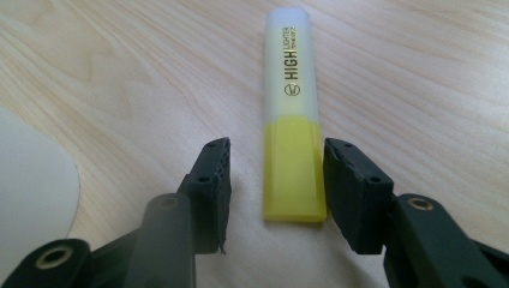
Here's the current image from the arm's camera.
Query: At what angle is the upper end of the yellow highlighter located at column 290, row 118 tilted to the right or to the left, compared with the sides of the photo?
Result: Left by 2°.
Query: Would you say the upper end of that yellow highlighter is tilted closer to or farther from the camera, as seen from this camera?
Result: Farther.
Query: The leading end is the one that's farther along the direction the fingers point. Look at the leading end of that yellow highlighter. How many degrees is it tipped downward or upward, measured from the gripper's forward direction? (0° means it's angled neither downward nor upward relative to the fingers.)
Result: Up by 44°.
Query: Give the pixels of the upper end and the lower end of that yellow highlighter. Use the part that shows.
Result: column 286, row 8 and column 294, row 222
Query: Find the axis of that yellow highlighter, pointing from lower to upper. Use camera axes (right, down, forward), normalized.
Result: [0.03, -0.88, 0.47]
